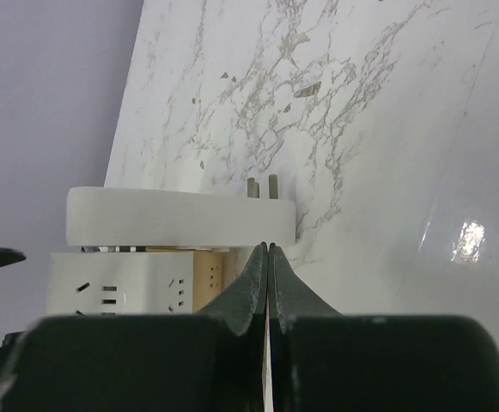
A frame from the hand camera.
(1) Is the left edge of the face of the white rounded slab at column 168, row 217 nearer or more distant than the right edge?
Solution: nearer
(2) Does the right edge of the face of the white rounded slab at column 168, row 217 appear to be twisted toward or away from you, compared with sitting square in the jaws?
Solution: away
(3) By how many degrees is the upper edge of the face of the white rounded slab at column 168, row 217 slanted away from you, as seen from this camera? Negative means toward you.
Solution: 2
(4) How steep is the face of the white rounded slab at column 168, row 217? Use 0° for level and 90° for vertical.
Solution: 76°
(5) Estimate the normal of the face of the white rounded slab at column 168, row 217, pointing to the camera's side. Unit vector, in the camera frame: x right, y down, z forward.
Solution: (0.40, -0.07, -0.91)
